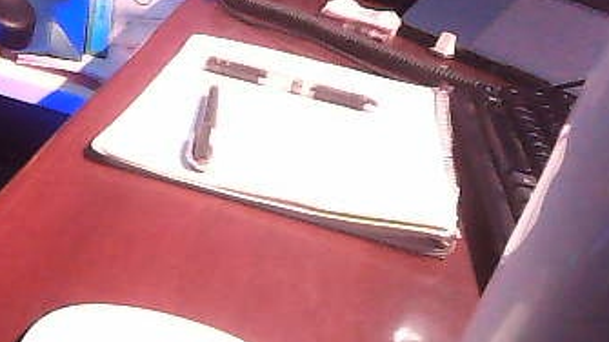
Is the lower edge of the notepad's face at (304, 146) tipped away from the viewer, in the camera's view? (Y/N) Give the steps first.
Normal (right, down, forward): x=0.25, y=-0.89, z=-0.37
Result: N

